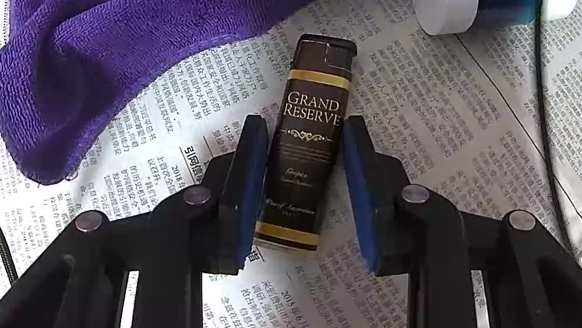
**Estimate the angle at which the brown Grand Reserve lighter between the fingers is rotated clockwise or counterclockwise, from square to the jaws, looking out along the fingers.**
CW by 17 degrees

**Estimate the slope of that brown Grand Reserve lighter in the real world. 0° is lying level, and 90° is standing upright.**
2 degrees

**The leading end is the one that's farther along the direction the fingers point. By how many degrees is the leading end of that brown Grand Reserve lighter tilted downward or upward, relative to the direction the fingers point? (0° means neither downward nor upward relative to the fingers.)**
Up by 47 degrees

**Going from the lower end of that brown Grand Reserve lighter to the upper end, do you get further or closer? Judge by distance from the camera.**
Further

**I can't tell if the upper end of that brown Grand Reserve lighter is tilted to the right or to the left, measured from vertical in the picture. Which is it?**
Right

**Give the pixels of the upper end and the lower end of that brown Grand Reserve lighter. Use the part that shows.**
x=328, y=36 and x=280, y=246

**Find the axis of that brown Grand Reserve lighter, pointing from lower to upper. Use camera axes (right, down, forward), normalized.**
[0.23, -0.97, 0.11]

